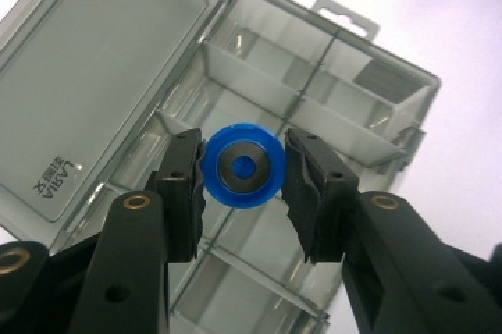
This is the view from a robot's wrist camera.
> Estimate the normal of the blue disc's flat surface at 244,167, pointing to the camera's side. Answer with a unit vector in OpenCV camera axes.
x=0.08, y=0.22, z=-0.97
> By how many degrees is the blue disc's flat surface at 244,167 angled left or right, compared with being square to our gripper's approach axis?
0°.
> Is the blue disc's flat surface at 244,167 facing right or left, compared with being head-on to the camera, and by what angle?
Right by 4°.
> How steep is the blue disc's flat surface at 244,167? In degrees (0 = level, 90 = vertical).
23°.
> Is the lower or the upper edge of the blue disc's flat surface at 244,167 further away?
The lower edge.
